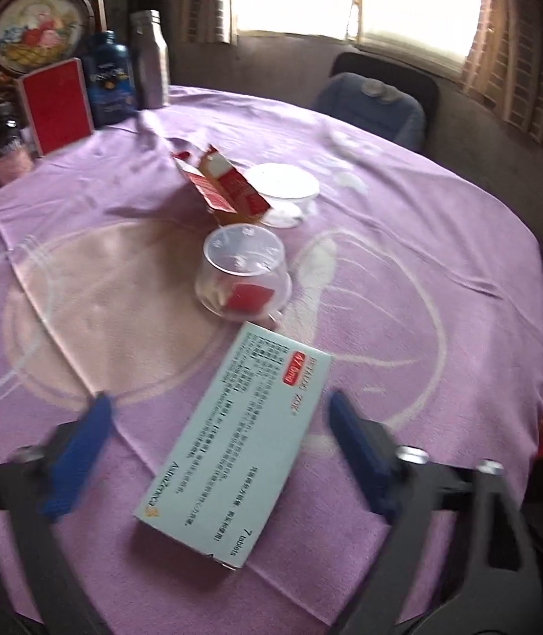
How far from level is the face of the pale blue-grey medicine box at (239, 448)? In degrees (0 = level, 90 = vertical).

2 degrees.

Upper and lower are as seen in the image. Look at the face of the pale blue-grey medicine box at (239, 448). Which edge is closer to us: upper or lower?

Lower.

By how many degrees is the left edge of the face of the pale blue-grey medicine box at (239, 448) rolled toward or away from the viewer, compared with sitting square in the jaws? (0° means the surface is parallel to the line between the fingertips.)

0 degrees.

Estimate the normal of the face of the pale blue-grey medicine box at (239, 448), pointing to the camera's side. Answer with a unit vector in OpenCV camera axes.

(0.15, -0.60, -0.78)

